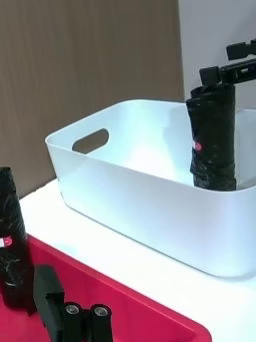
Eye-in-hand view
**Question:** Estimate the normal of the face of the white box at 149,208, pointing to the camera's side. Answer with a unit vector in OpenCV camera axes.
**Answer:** [-0.67, 0.45, -0.59]

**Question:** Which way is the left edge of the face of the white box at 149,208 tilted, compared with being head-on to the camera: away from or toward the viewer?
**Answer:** away

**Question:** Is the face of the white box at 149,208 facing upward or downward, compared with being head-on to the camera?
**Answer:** down

